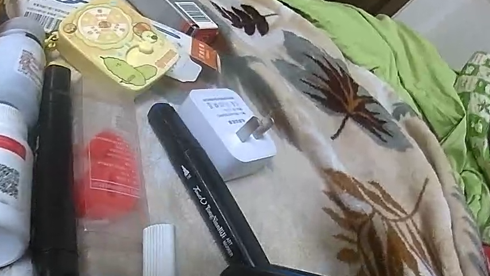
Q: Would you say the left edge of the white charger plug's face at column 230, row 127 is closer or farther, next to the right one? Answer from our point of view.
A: closer
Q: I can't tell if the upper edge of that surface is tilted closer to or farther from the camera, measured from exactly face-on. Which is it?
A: farther
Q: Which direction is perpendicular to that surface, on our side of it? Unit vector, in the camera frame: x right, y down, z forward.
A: (0.57, -0.59, -0.57)
